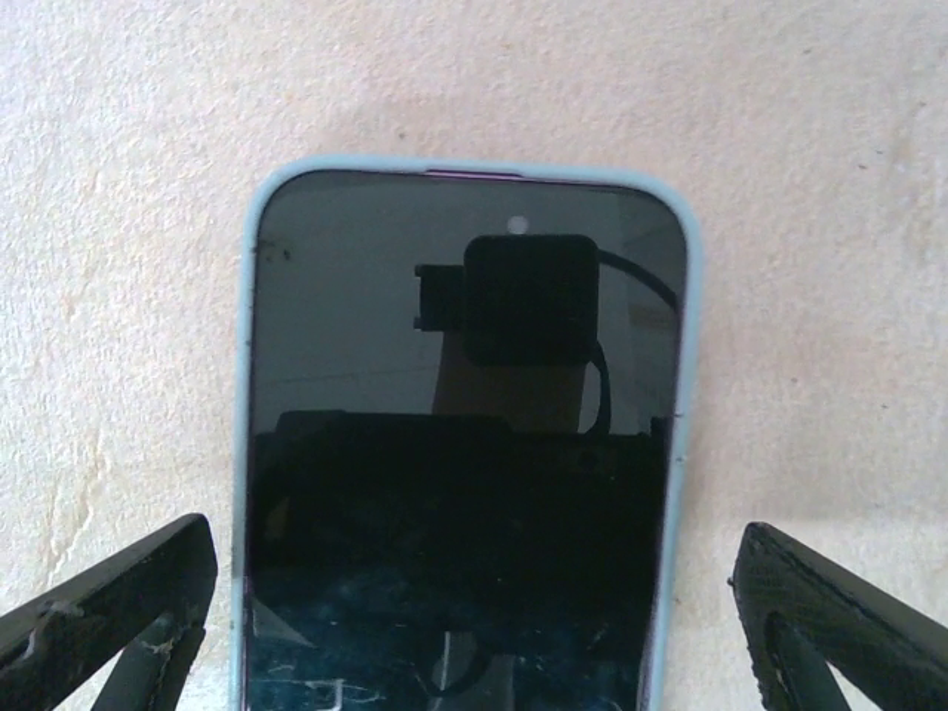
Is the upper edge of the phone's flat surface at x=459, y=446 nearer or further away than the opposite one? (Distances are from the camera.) nearer
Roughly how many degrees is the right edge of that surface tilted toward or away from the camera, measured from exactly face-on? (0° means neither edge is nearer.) 0 degrees
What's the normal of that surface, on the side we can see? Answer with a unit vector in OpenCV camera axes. [0.03, 0.08, -1.00]
